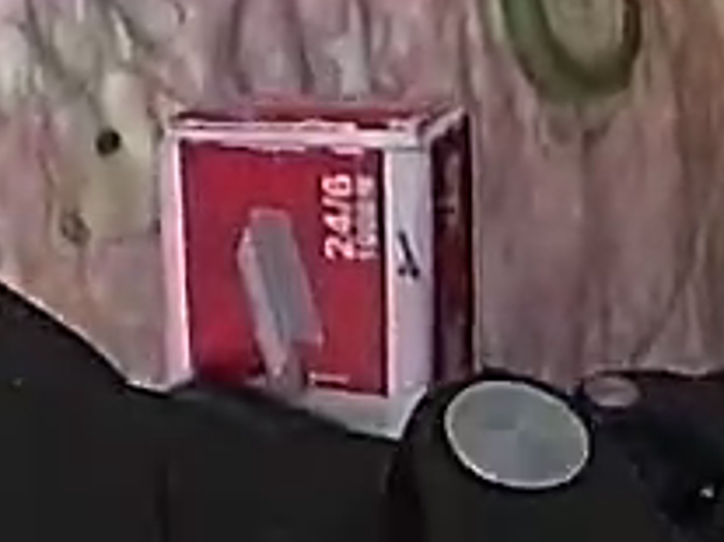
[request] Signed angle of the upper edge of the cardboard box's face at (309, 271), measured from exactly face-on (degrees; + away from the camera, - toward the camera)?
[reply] -26
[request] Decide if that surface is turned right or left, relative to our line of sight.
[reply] left
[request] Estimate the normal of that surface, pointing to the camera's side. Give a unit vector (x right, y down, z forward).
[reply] x=-0.46, y=0.39, z=-0.80
